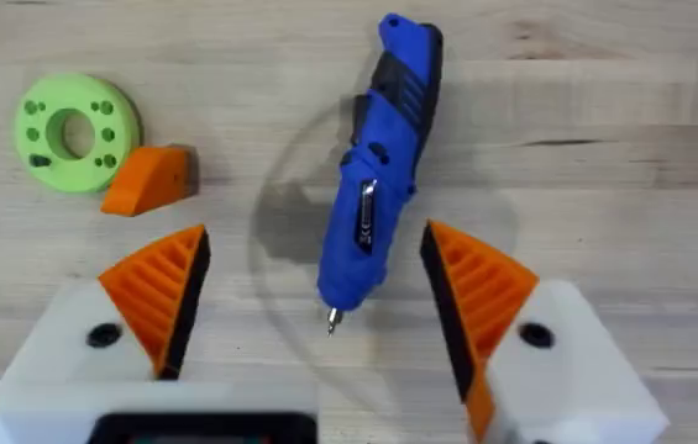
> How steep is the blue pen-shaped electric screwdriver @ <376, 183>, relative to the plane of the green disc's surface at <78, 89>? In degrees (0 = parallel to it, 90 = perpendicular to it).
3°
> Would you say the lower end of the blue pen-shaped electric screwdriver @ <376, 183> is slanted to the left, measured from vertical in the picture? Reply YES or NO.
YES
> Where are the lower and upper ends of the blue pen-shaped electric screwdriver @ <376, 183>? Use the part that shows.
<331, 334> and <426, 20>
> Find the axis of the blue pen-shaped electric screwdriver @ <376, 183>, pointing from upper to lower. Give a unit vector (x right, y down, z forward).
x=-0.28, y=0.95, z=0.10
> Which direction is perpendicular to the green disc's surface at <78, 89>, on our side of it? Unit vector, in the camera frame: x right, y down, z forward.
x=0.02, y=0.17, z=-0.99
